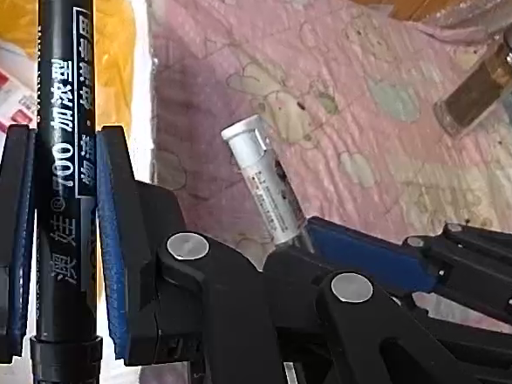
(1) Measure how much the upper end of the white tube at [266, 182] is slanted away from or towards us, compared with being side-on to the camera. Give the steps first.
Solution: Ends: upper [239, 120]; lower [292, 243]
Axis, lower to upper (right, down, forward): (-0.40, -0.90, -0.16)
Result: 9 deg towards
